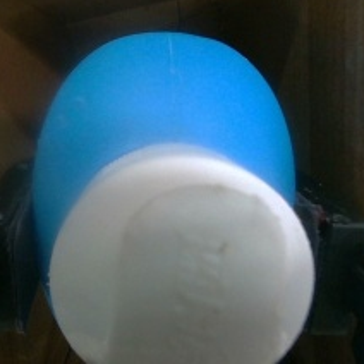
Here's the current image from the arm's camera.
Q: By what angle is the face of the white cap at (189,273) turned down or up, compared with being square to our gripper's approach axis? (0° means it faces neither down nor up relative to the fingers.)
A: up by 10°
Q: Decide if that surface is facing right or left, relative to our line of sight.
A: right
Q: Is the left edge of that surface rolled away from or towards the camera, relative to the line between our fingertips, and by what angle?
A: away by 3°
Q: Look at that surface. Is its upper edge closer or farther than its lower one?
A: closer
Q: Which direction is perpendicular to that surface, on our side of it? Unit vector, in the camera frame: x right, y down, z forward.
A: [0.12, 0.18, -0.98]
